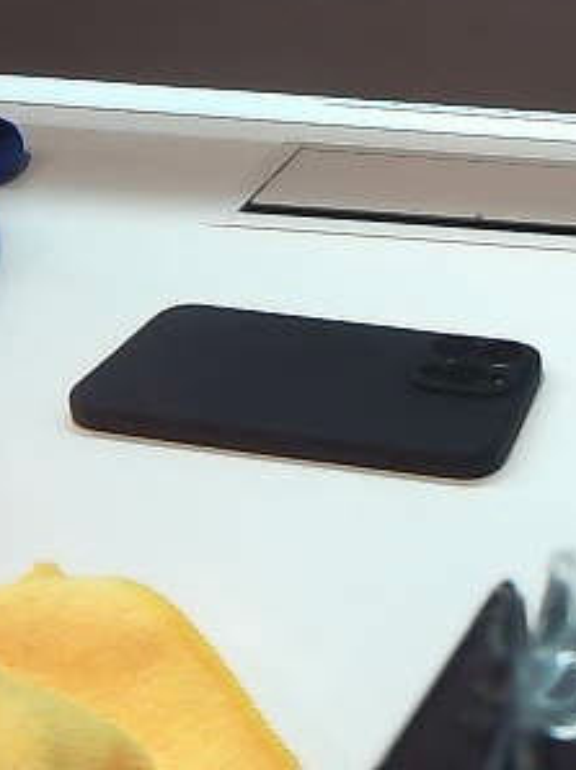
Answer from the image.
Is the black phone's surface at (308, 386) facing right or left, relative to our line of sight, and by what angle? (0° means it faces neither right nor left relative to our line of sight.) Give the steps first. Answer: Normal (right, down, forward): (-0.09, -0.84, -0.54)
Result: Left by 9°
